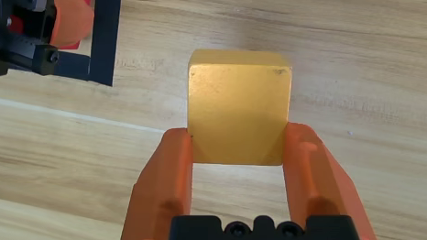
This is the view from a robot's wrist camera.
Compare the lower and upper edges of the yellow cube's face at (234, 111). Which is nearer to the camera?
Upper
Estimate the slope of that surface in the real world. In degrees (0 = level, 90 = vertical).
8°
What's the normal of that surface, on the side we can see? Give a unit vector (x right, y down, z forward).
x=-0.04, y=0.33, z=-0.94
